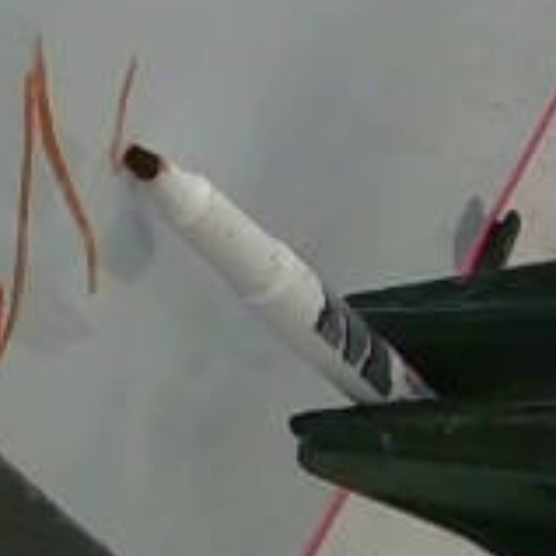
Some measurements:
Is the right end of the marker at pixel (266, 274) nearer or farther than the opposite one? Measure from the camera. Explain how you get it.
Ends: right (416, 409); left (125, 147)
Axis, left to right (right, down, forward): x=0.55, y=0.51, z=0.67
Result: Farther
